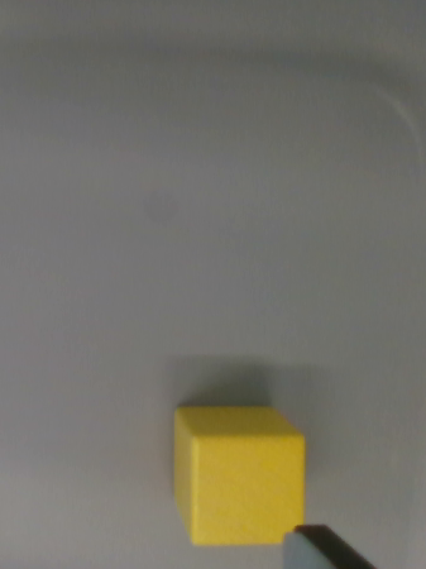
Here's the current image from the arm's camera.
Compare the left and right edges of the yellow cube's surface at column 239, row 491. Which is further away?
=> Right.
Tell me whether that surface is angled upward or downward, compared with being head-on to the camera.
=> Down.
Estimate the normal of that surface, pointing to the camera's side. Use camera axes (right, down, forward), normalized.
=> (0.21, 0.09, -0.97)
